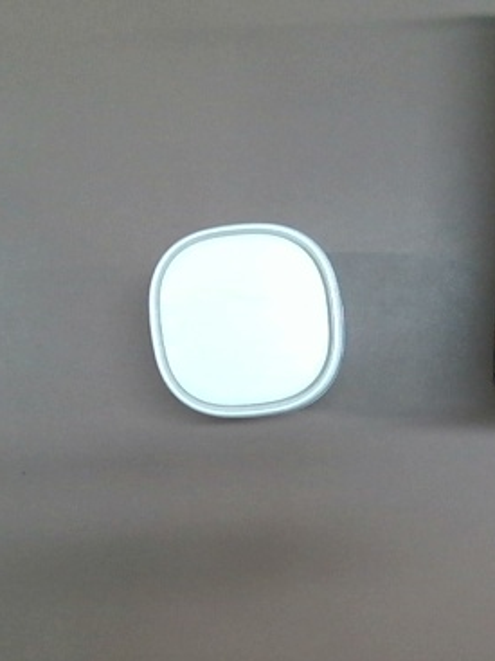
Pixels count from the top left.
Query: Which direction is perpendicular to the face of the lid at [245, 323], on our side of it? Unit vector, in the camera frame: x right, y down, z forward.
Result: (-0.14, -0.05, -0.99)
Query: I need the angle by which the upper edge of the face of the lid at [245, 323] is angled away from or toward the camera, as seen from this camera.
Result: 3 degrees away from the camera
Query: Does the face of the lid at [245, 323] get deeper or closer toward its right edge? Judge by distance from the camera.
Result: closer
